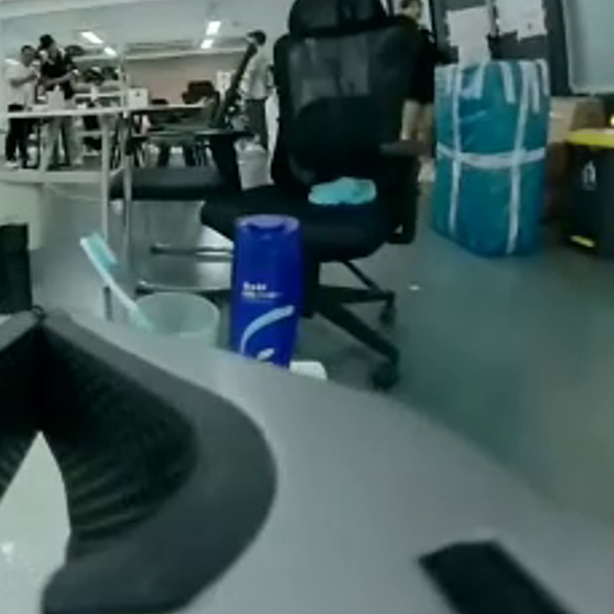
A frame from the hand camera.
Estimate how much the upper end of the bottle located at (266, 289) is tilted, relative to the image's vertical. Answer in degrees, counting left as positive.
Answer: -2
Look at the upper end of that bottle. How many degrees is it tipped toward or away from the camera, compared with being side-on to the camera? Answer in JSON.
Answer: {"direction": "toward", "degrees": 23}
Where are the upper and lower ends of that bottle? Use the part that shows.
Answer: (267, 216) and (262, 365)
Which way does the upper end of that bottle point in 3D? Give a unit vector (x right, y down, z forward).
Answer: (0.05, -0.91, -0.40)
